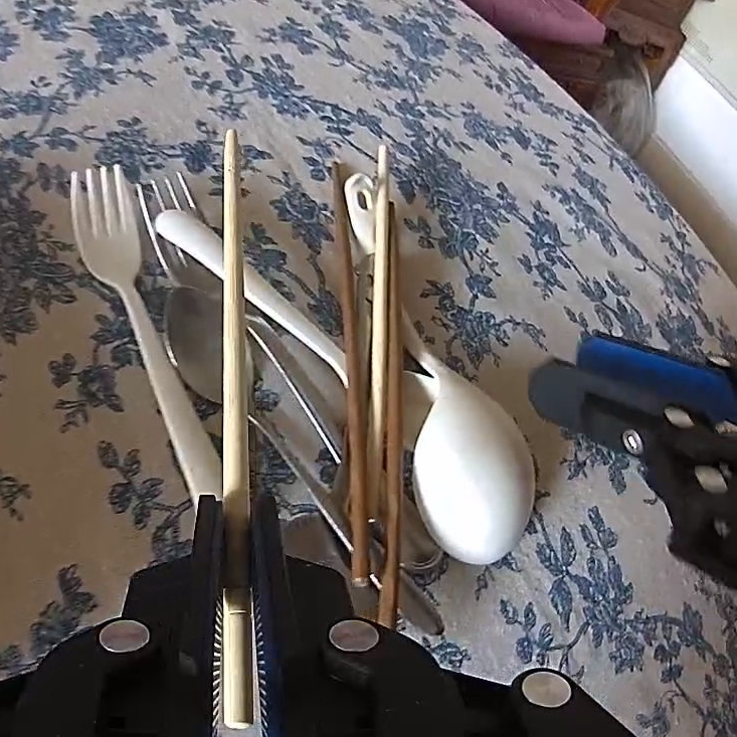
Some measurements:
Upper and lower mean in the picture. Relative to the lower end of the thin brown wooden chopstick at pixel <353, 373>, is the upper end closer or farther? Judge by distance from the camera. farther
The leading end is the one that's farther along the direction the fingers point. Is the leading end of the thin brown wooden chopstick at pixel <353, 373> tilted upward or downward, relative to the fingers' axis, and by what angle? 37 degrees upward
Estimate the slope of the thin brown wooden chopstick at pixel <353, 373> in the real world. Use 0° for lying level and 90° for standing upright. 4 degrees
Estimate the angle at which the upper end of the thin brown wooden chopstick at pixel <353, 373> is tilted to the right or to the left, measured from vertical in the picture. 3 degrees to the left
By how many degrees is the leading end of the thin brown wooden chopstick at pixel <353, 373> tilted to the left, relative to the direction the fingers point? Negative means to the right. -5
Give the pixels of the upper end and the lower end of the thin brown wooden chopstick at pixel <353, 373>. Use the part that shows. <336, 162> and <361, 584>
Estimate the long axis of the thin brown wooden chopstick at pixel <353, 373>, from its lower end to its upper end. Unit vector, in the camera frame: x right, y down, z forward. (-0.06, -0.79, 0.61)
